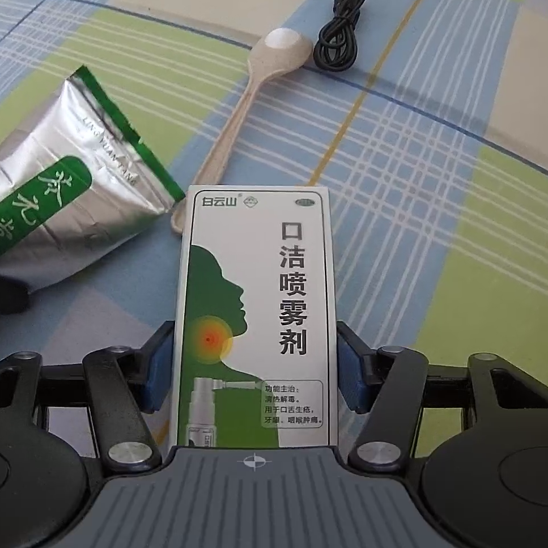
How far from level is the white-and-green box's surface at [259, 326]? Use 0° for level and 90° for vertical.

2 degrees

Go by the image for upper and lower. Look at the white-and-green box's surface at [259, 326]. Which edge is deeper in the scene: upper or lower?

Upper

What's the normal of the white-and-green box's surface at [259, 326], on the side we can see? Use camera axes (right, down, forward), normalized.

x=0.01, y=-0.32, z=-0.95

